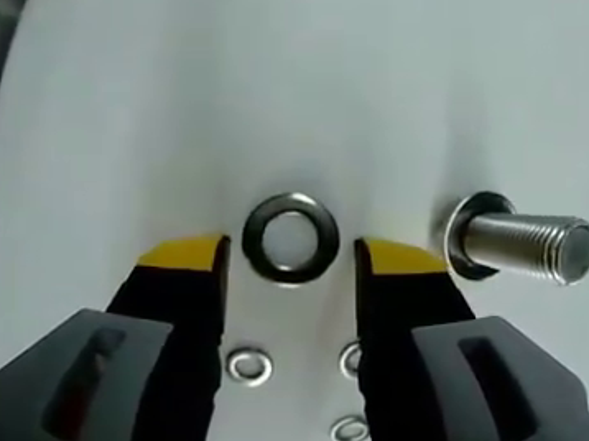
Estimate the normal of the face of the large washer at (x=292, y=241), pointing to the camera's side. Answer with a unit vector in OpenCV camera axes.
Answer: [0.03, 0.09, -1.00]
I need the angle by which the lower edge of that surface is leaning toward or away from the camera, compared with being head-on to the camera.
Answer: Away by 9°
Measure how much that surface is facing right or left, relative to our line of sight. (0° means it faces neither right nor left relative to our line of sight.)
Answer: Right by 1°
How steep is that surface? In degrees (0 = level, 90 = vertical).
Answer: 0°
